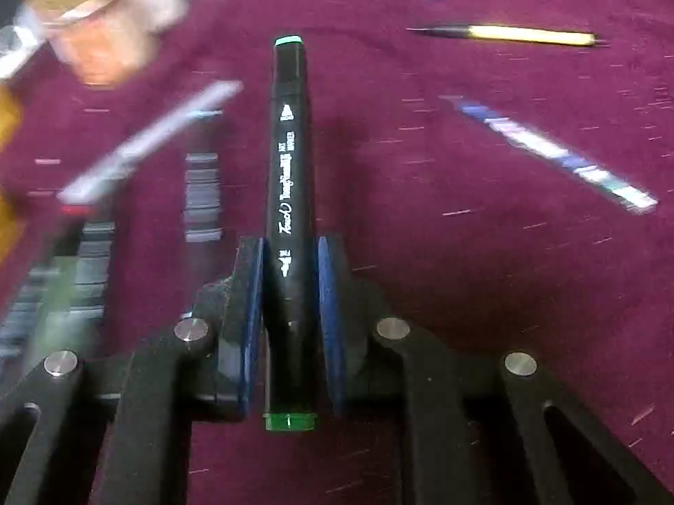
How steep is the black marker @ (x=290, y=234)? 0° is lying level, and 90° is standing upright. 7°
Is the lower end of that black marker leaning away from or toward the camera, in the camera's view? toward the camera
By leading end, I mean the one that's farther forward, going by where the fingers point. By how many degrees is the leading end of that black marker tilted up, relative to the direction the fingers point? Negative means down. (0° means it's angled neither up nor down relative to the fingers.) 37
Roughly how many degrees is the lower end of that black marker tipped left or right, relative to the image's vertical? 0°
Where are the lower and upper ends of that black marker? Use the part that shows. (x=291, y=431) and (x=288, y=36)
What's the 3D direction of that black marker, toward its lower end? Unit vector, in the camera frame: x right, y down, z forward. x=0.06, y=0.92, z=-0.39
